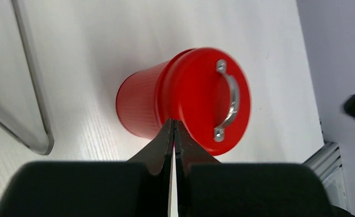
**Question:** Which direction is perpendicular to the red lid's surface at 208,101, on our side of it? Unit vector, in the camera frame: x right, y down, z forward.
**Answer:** (0.50, -0.03, -0.86)

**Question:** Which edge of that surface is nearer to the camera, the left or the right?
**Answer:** The left edge

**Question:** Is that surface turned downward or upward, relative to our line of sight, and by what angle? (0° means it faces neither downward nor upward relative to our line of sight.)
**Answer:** Upward by 5 degrees

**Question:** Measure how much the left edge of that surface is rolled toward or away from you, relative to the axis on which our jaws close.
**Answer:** Toward me by 30 degrees

